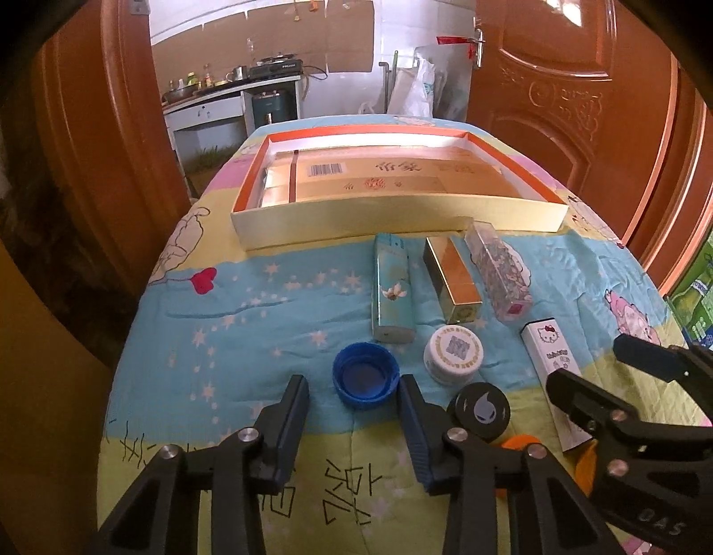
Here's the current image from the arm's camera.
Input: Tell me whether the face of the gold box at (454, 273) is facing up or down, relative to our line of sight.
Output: up
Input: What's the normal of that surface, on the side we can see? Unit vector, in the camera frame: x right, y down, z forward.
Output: (-0.02, -0.71, -0.71)
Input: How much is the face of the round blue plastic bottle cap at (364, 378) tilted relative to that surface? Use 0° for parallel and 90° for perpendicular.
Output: 18 degrees
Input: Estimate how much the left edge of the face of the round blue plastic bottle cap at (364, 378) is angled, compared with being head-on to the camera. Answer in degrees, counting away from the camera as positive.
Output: 3
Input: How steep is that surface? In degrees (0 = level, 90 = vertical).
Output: 19 degrees
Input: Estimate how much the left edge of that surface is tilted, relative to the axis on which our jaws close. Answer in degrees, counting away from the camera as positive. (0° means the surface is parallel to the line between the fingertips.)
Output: 6
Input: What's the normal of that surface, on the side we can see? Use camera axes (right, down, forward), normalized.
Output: (-0.08, -0.45, -0.89)
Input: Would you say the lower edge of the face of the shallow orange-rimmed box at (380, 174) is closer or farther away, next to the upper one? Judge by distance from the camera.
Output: closer
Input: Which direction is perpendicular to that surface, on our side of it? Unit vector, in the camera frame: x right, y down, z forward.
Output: (-0.01, -0.72, -0.69)
